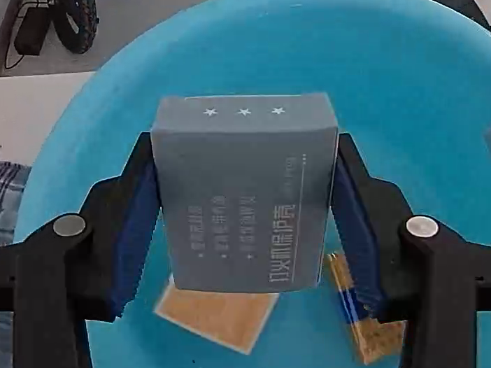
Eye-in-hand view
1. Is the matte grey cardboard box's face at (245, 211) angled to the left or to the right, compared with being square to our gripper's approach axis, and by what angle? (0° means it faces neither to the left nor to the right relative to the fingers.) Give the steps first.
Normal (right, down, forward): (0.03, 0.57, -0.82)
Fingers: (-0.01, -0.58, 0.81)
Result: right by 1 degree
